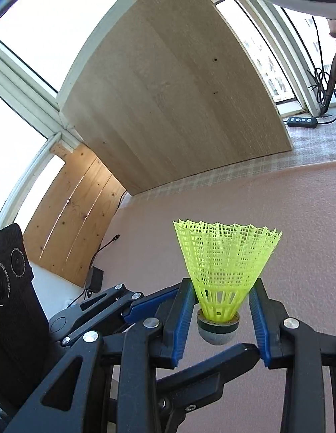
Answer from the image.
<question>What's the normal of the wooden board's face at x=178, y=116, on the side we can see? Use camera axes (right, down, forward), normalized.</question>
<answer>[-0.48, 0.73, -0.48]</answer>
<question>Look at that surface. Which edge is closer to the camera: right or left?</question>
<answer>The right edge</answer>
